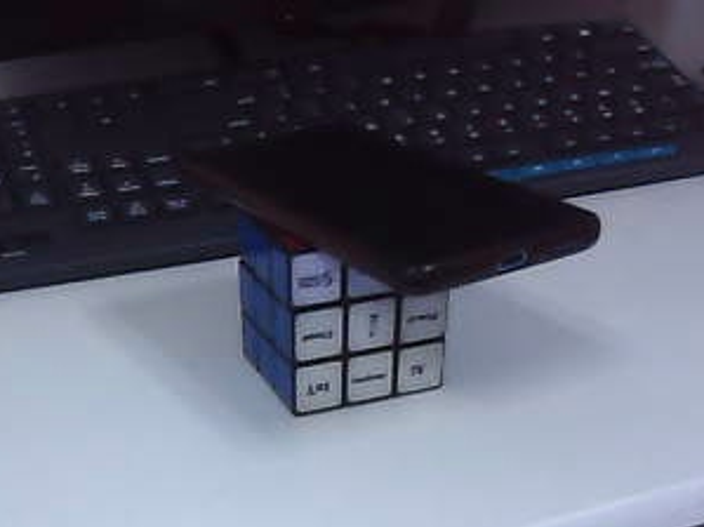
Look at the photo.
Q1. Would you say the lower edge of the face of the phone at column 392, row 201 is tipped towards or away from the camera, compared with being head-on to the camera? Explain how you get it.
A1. Normal (right, down, forward): x=0.00, y=-0.93, z=-0.38
Result: Towards

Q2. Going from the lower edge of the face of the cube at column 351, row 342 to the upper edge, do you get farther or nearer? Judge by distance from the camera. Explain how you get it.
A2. Normal (right, down, forward): x=0.38, y=0.31, z=-0.87
Result: Nearer

